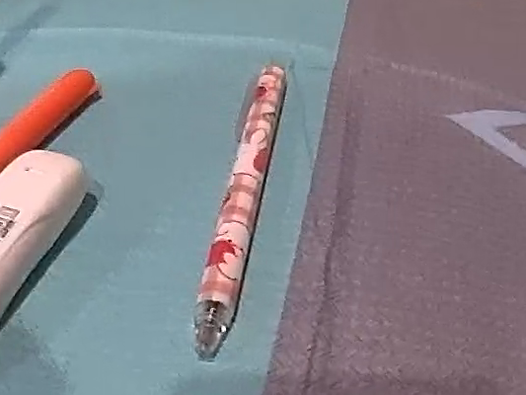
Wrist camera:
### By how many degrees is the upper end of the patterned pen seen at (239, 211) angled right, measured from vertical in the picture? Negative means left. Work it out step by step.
Ends: upper (276, 64); lower (202, 359)
Result: 14

